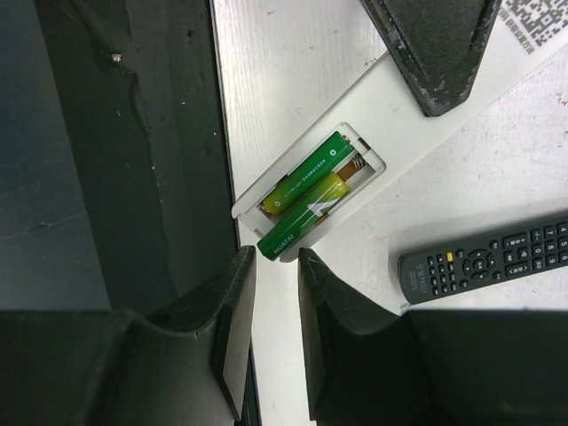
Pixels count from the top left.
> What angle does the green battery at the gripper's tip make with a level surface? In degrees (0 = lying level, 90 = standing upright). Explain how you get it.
Ends: right column 346, row 139; left column 267, row 212
Axis, left to right (right, down, forward): [0.68, -0.61, -0.42]
Up: [-0.04, 0.30, -0.95]
Result: 11°.
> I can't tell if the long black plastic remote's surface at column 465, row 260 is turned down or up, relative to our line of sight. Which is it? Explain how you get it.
Normal (right, down, forward): [0.02, 0.27, -0.96]
Result: Down.
